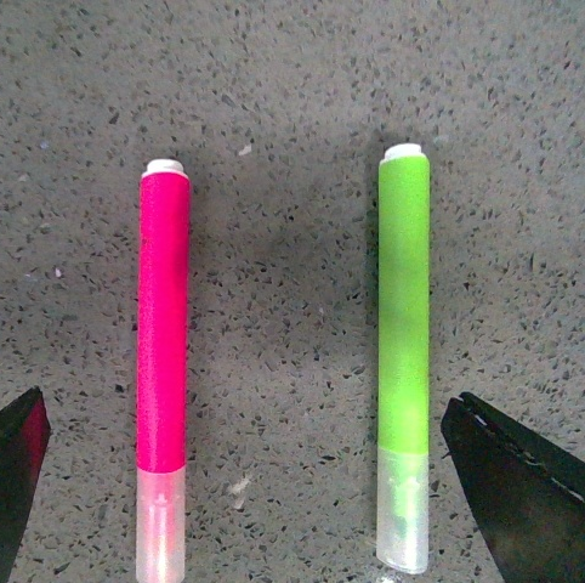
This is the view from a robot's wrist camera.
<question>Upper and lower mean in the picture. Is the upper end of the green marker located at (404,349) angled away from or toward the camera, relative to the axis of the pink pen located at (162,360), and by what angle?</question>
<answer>1 degree away from the camera.</answer>
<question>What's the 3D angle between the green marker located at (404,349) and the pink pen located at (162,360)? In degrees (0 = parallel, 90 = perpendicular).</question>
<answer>1 degree.</answer>
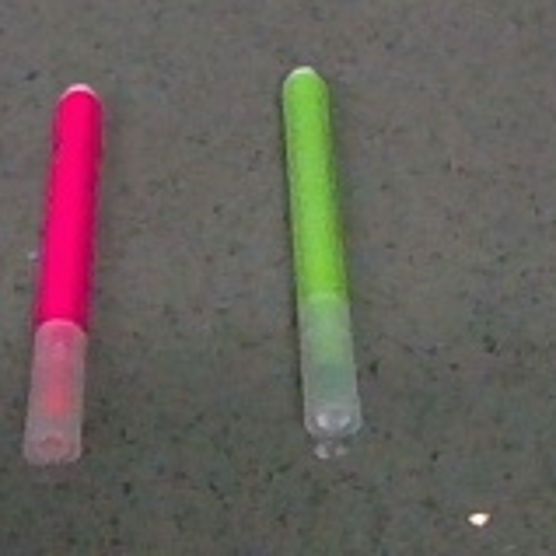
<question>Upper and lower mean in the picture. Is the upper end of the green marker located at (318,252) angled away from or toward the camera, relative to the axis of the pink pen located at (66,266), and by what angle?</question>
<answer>0 degrees.</answer>
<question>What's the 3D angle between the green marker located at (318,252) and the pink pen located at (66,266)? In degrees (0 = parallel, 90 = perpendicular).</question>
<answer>1 degree.</answer>
